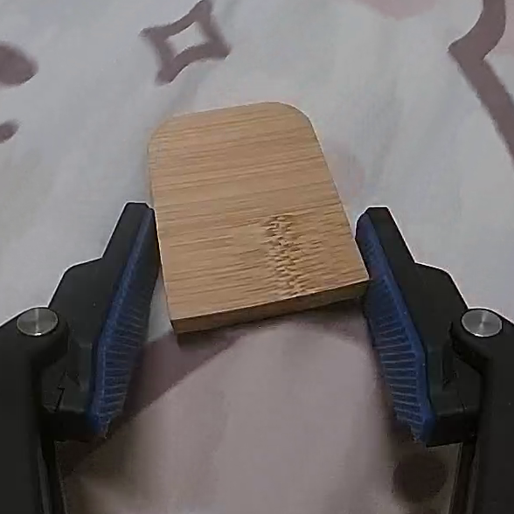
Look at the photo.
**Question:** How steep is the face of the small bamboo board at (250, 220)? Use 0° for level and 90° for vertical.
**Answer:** 4°.

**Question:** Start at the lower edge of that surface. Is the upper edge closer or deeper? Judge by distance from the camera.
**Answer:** Deeper.

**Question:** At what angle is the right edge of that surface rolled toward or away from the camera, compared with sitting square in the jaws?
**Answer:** 0°.

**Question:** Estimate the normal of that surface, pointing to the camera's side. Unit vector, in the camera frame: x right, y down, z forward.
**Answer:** x=0.01, y=-0.42, z=-0.91

